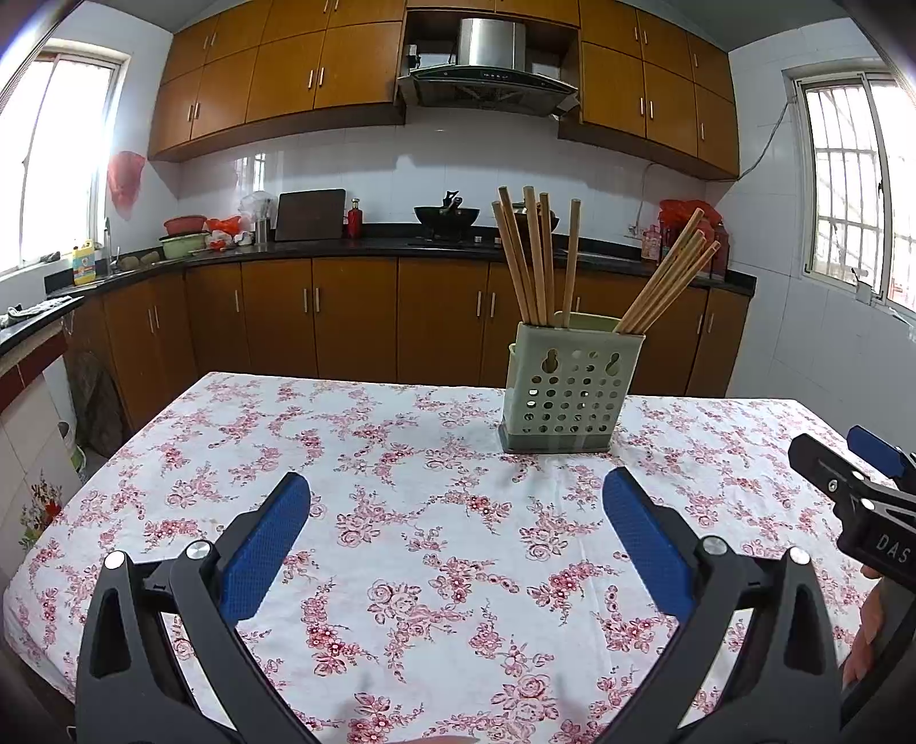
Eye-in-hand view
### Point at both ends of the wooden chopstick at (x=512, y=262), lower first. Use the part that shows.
(x=527, y=324) and (x=495, y=201)

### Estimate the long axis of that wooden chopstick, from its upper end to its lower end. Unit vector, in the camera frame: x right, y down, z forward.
(0.30, 0.72, 0.62)

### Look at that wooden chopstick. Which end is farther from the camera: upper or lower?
the lower end

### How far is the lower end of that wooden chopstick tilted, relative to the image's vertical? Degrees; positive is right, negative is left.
15

